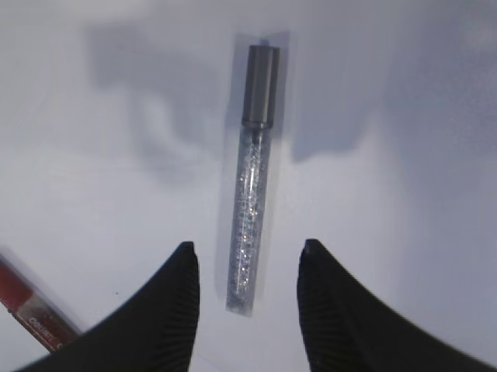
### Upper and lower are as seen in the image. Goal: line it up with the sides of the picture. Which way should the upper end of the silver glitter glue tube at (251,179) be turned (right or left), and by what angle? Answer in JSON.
{"turn": "left", "degrees": 6}

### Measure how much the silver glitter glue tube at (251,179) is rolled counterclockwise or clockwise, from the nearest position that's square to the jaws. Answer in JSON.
{"direction": "clockwise", "degrees": 5}

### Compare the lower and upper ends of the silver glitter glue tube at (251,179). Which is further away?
lower

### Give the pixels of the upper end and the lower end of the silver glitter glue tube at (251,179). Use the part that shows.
(264,45) and (237,315)

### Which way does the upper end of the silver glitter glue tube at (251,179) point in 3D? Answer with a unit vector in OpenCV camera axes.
(0.09, -0.90, -0.42)

